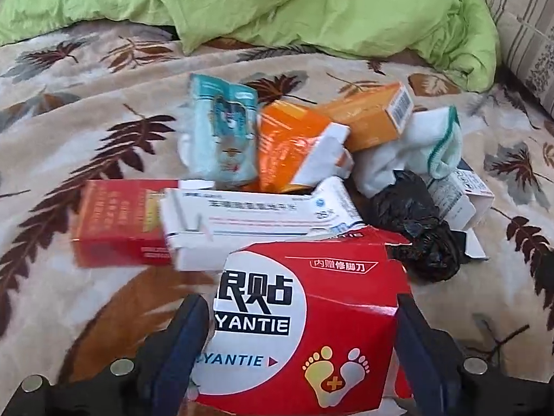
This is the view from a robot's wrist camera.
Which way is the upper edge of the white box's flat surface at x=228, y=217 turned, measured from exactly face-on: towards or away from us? away from us
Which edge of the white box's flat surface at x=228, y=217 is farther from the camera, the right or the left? the right edge
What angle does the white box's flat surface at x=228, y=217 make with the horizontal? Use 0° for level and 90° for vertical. 16°
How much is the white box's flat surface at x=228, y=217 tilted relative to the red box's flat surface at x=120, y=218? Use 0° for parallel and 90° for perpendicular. 11°
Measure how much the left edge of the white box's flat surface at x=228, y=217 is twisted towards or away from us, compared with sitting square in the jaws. 23° towards us
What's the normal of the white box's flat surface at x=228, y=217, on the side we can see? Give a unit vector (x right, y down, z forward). [0.37, -0.77, -0.52]
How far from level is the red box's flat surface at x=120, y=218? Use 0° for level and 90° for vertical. 5°
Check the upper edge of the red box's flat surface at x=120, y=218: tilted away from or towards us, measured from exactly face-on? away from us
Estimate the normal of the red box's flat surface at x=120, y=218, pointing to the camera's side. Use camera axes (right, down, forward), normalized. [0.21, -0.74, -0.63]
